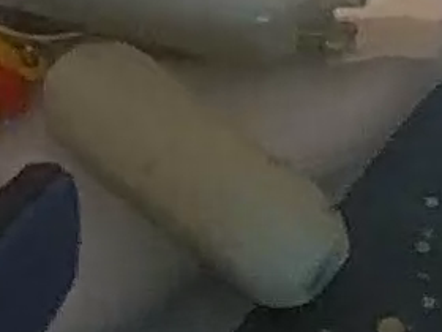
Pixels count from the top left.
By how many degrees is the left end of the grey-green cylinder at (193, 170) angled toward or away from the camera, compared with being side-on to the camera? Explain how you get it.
Ends: left (61, 53); right (327, 285)
Axis, right to left (right, down, forward): x=-0.72, y=-0.62, z=0.32
Result: away from the camera by 20 degrees
